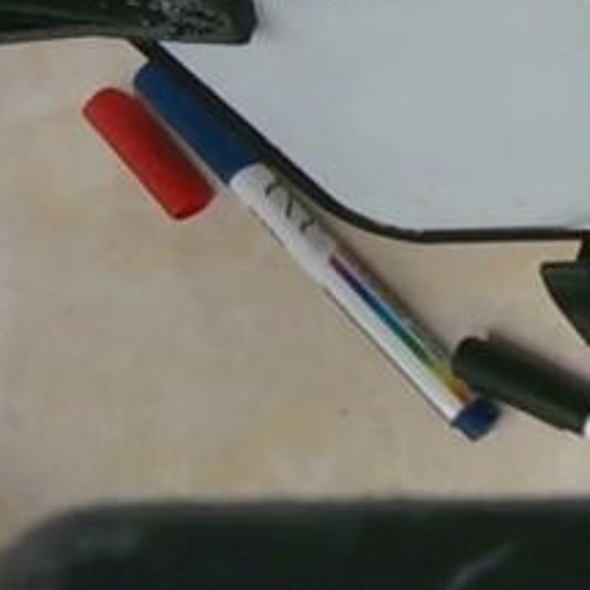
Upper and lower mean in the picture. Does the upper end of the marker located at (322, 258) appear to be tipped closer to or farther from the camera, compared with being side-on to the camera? farther
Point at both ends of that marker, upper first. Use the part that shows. (144, 66) and (486, 432)
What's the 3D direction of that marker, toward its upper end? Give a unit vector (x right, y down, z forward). x=-0.59, y=-0.72, z=0.37
